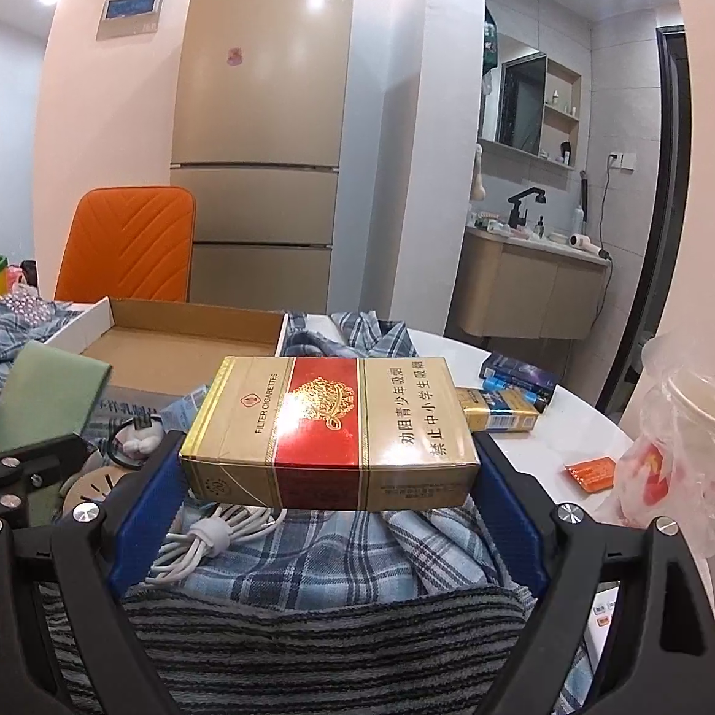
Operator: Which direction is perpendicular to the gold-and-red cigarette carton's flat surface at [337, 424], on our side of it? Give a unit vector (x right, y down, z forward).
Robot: [0.02, -0.82, -0.57]
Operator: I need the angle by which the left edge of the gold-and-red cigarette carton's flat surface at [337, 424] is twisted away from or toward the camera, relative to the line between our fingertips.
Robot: 1 deg away.
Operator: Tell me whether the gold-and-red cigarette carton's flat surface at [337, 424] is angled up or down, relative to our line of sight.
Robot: Up.
